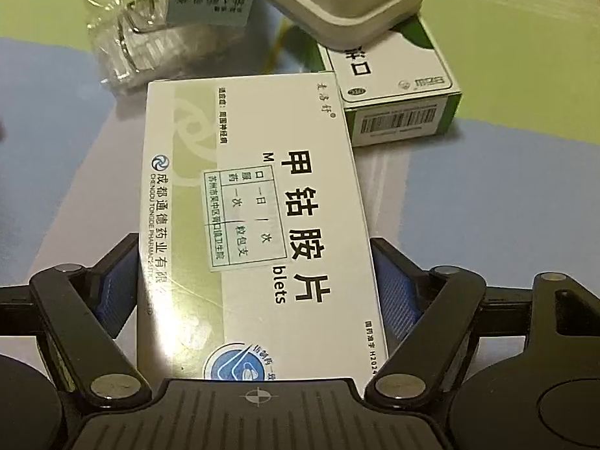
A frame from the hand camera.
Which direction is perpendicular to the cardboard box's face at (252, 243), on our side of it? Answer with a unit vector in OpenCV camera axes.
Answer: x=0.05, y=-0.39, z=-0.92
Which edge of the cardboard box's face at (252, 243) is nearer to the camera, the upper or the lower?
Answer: Lower
